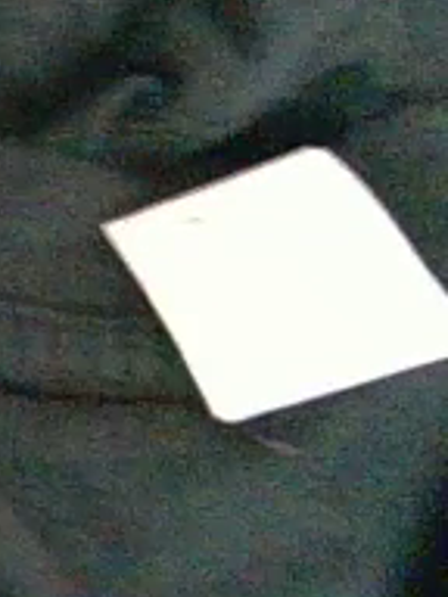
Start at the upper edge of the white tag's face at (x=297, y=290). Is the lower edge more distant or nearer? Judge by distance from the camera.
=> nearer
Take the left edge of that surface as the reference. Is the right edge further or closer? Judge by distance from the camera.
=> further
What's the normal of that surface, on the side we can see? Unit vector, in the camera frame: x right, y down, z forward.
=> x=0.14, y=-0.23, z=-0.96
